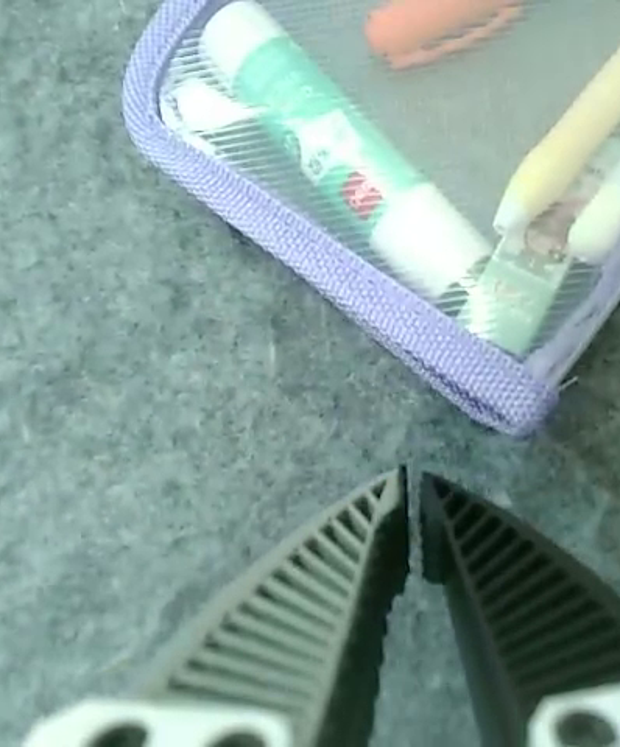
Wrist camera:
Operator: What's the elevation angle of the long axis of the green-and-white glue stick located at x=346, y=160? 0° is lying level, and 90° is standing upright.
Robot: 3°
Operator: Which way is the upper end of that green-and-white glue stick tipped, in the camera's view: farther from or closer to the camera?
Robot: Farther
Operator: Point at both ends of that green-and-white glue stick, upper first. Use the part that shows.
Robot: x=216, y=12 and x=456, y=286
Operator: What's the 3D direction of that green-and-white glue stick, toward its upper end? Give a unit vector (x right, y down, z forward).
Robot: x=-0.57, y=-0.74, z=0.35
